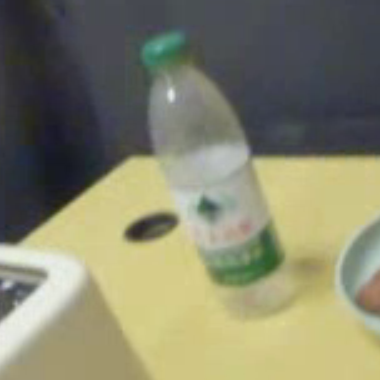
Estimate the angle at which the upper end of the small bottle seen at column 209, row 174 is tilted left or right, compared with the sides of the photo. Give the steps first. Ends: upper column 157, row 34; lower column 268, row 312
Result: 22 deg left
